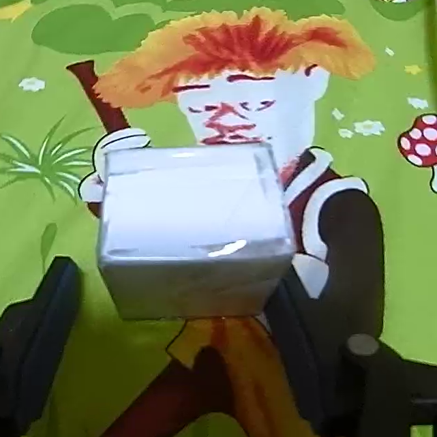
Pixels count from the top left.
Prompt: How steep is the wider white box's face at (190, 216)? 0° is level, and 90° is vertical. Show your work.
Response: Normal (right, down, forward): x=0.06, y=-0.49, z=-0.87
Up: x=0.03, y=-0.51, z=-0.86
Result: 2 deg

